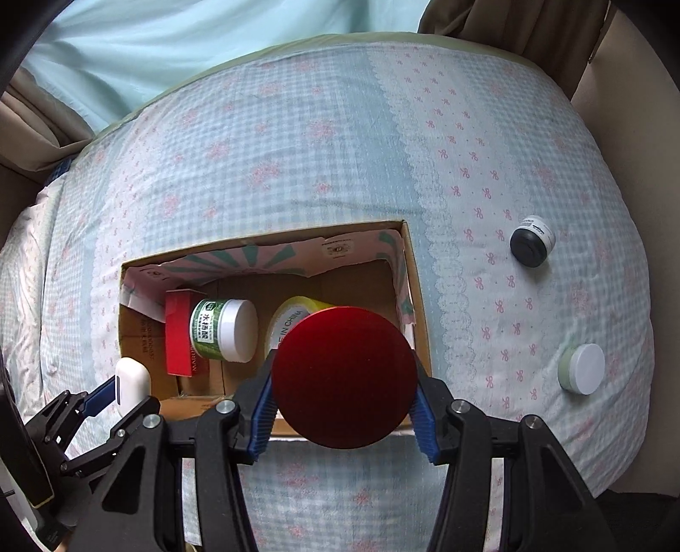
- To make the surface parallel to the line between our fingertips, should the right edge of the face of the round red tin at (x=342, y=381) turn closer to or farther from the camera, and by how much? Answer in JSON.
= {"turn": "none", "degrees": 0}
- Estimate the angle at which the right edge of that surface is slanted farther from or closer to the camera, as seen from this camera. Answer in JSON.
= {"direction": "none", "degrees": 0}
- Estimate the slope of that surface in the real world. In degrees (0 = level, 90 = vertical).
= 6 degrees
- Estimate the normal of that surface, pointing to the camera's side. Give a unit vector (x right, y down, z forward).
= x=0.00, y=-0.24, z=-0.97
